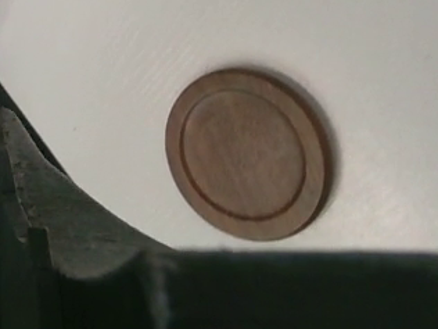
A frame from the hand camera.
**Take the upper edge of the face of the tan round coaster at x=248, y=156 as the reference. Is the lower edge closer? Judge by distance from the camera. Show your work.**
Normal (right, down, forward): x=-0.53, y=0.20, z=-0.83
Result: no

